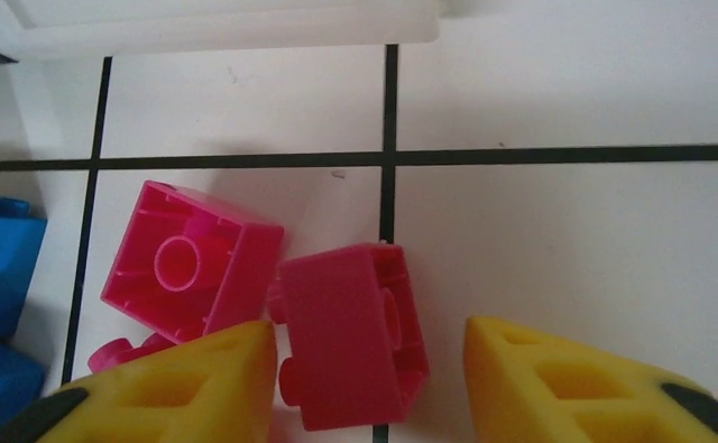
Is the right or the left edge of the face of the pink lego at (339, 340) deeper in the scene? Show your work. Normal (right, down, forward): x=-0.21, y=0.06, z=-0.98
Result: The left edge.
